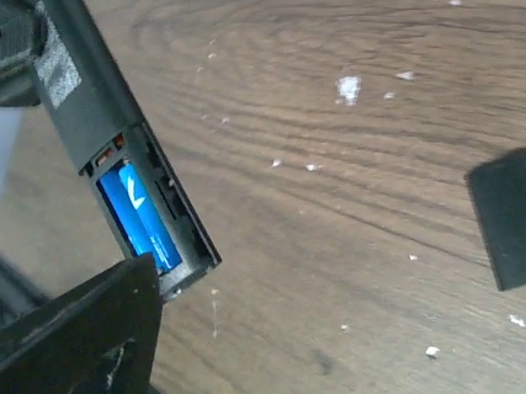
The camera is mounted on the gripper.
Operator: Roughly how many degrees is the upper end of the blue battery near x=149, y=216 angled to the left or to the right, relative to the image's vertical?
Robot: 26 degrees left
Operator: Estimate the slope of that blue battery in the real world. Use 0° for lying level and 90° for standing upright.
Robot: 13 degrees
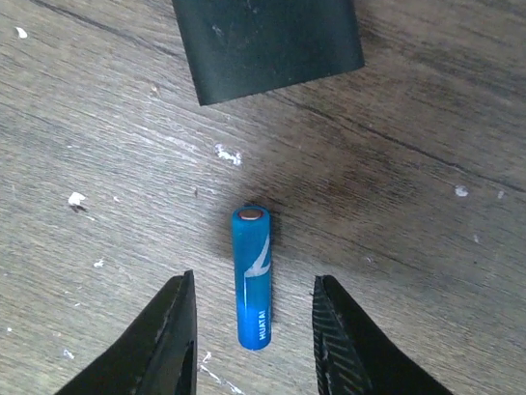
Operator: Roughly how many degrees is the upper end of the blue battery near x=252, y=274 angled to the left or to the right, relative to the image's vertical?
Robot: 3 degrees left
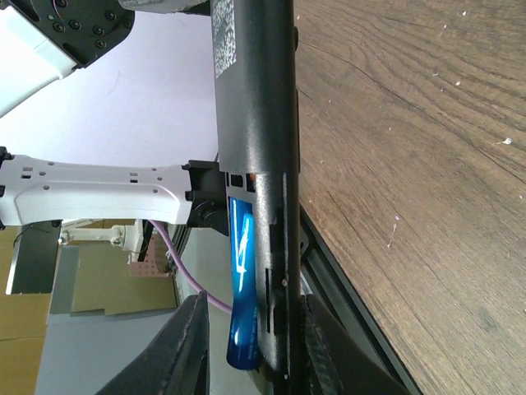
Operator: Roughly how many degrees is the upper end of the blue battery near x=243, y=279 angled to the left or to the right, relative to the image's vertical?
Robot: 1 degree left
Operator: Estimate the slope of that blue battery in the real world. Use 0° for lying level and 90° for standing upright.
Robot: 7 degrees
